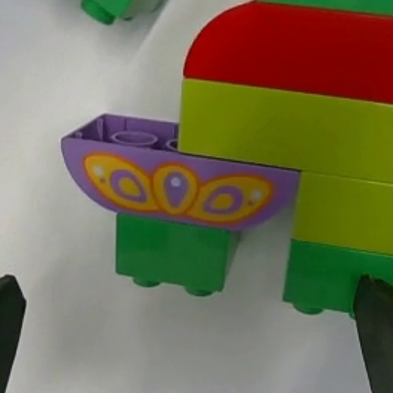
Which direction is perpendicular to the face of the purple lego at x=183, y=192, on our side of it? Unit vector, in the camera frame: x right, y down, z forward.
[-0.20, 0.49, -0.85]
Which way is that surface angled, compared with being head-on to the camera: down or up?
down
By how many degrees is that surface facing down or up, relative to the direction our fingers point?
18° up
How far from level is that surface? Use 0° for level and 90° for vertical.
9°
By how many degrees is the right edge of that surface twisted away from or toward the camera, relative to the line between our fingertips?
10° toward the camera
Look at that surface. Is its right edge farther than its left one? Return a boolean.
false
